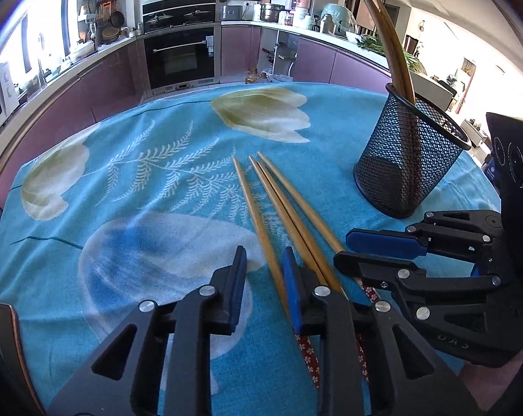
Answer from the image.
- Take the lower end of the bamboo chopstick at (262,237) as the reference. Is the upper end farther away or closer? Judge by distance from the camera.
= Farther away.
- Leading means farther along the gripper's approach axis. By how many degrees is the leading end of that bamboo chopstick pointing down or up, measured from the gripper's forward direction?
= Up by 41 deg.
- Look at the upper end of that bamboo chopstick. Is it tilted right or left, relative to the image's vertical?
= Left.
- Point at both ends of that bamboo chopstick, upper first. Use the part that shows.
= (235,156) and (292,316)
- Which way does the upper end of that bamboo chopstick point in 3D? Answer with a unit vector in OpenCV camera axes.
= (-0.30, -0.80, 0.51)
